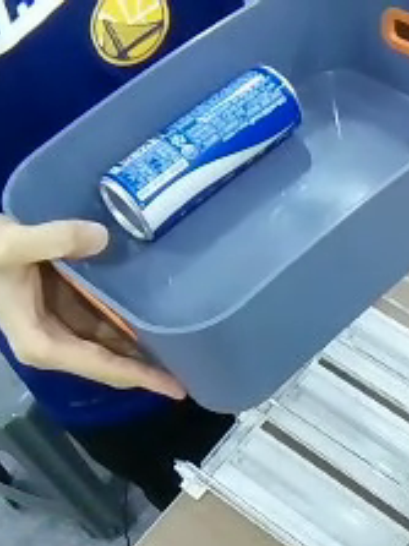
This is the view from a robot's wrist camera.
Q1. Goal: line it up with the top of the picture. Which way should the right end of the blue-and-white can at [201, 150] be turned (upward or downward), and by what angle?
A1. turn it down by 39°

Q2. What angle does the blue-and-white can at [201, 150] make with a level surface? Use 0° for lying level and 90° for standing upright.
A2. 0°

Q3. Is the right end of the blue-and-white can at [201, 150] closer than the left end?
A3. nope

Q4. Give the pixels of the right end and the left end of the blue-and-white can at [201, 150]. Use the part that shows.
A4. [288, 82] and [117, 222]

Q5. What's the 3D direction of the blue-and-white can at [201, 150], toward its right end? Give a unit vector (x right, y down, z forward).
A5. x=0.72, y=-0.66, z=0.23

